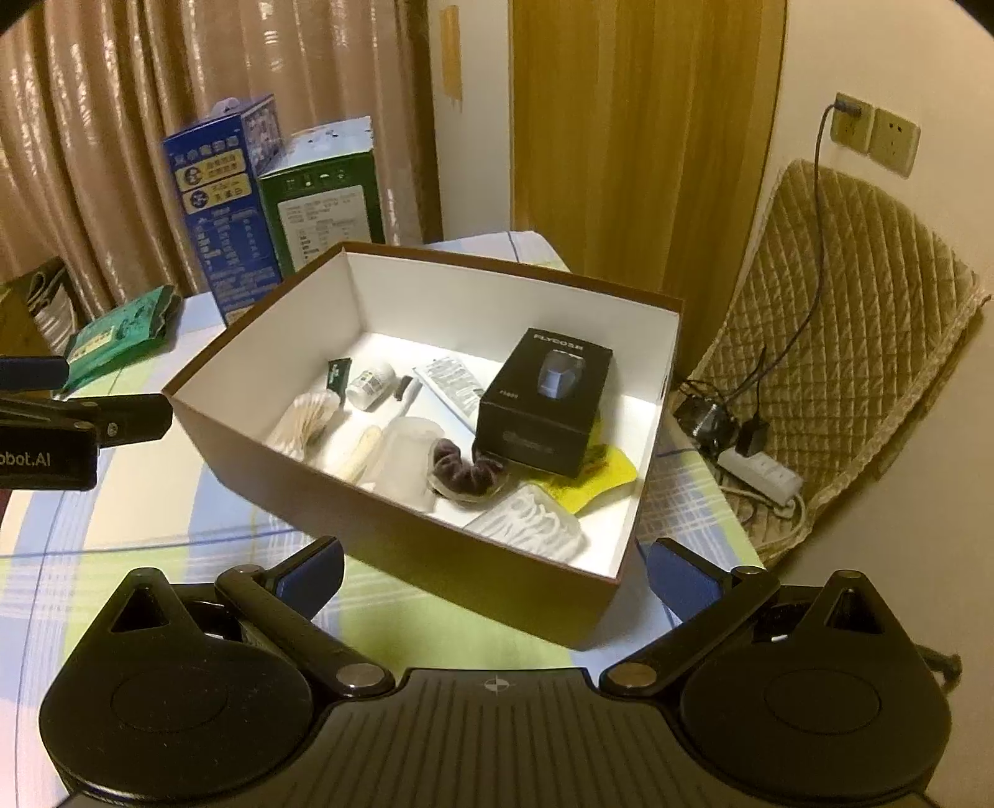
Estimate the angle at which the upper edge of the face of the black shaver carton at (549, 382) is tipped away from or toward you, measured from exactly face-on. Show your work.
Normal (right, down, forward): (0.10, -0.79, -0.61)
Result: Away from me by 56 degrees.

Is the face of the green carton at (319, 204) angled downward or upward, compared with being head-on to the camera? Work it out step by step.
Normal (right, down, forward): (0.24, 0.68, -0.69)
Result: Downward.

